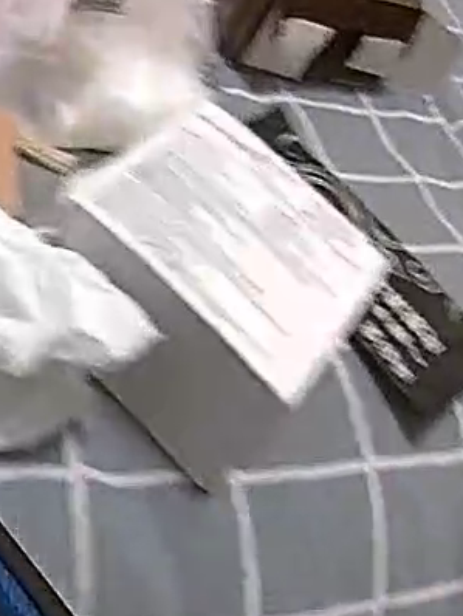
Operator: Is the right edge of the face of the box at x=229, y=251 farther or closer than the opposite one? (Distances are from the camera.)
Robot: Farther
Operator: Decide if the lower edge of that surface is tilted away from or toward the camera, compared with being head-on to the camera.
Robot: Toward
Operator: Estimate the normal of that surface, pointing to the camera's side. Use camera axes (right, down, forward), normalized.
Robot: (0.48, -0.58, -0.66)
